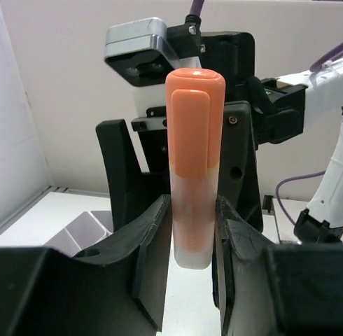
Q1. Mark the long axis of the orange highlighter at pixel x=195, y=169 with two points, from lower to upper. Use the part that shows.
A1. x=194, y=269 and x=196, y=68

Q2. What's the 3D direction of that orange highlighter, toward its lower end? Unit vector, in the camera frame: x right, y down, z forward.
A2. x=0.04, y=0.85, z=0.52

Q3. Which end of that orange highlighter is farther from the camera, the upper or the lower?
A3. lower

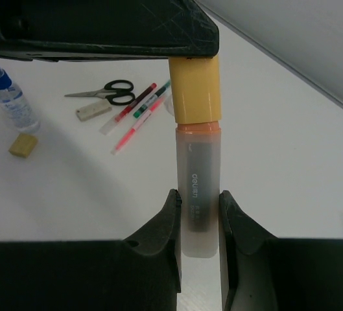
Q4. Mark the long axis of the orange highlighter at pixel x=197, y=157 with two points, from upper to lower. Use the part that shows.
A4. x=196, y=56 and x=199, y=257

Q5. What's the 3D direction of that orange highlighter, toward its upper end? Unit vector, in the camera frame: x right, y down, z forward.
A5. x=-0.04, y=-0.97, z=-0.25

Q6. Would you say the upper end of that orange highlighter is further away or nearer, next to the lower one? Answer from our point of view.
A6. nearer

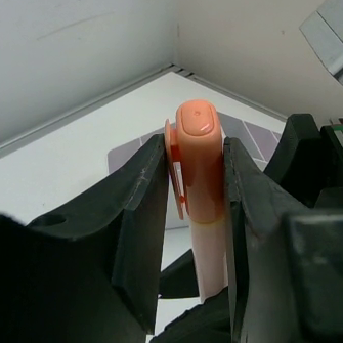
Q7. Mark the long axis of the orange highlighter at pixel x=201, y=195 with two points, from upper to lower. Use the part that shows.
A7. x=186, y=101 and x=217, y=299

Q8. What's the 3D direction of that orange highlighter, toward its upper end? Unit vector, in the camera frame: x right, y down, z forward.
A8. x=-0.16, y=-0.73, z=-0.67

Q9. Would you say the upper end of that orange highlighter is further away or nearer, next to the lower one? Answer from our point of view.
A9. nearer

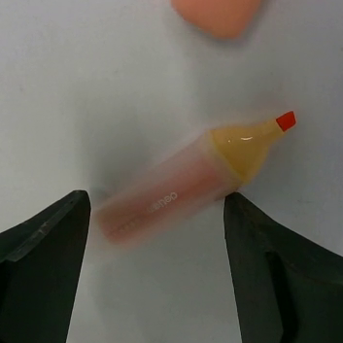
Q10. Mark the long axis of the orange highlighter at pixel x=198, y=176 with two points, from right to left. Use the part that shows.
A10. x=295, y=116 and x=102, y=234

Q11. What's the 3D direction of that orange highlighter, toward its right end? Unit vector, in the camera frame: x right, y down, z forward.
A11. x=0.78, y=-0.50, z=-0.38

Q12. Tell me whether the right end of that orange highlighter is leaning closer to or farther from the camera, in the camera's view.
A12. closer

